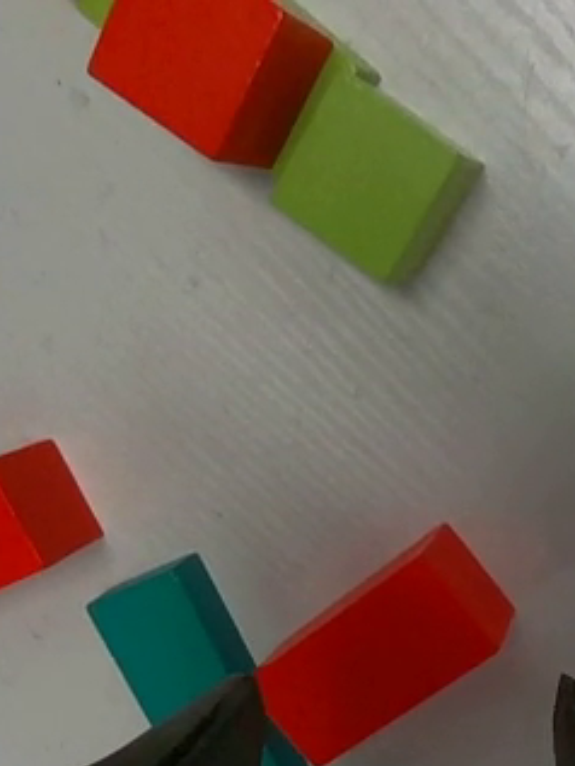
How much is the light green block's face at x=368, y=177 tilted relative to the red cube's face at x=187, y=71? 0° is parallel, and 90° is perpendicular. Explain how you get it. Normal (right, down, forward): (-0.34, 0.14, -0.93)
Other normal: (-0.36, 0.13, -0.93)
Result: 1 degree
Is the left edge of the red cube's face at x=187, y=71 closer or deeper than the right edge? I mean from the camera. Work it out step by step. Normal (right, down, forward): (-0.36, 0.13, -0.93)
Result: deeper
